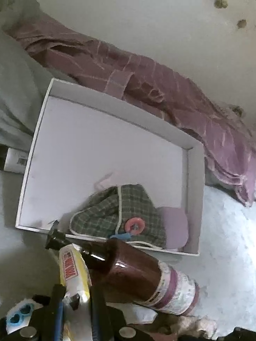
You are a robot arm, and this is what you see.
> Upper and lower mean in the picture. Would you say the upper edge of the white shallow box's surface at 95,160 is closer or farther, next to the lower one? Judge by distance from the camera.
Farther.
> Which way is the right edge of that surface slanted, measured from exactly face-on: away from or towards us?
Away.
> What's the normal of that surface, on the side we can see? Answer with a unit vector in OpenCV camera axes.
x=0.52, y=-0.25, z=-0.81
